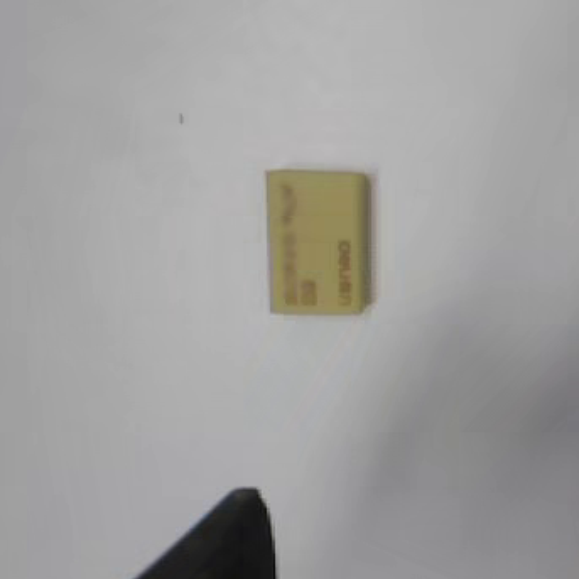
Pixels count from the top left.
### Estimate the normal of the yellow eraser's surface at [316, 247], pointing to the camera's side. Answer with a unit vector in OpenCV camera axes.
x=-0.20, y=0.16, z=-0.97

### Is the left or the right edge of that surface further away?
the left edge

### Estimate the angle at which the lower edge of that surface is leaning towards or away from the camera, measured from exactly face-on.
away from the camera by 6 deg

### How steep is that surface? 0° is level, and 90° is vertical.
1 deg

